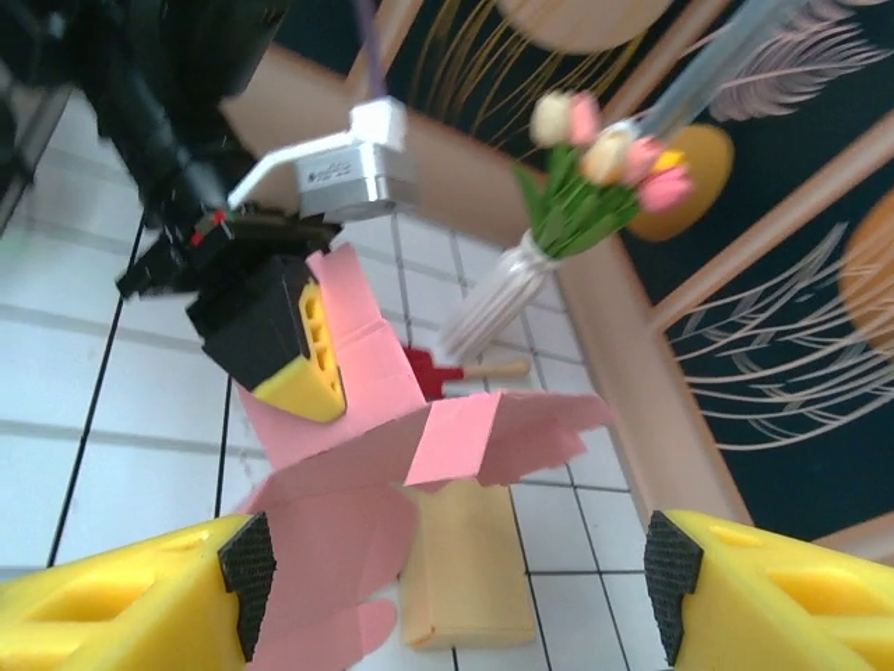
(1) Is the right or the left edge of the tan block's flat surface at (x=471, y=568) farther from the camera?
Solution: Right.
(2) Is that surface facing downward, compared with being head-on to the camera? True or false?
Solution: False.
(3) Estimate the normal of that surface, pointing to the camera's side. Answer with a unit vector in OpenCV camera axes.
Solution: x=0.50, y=-0.59, z=-0.63
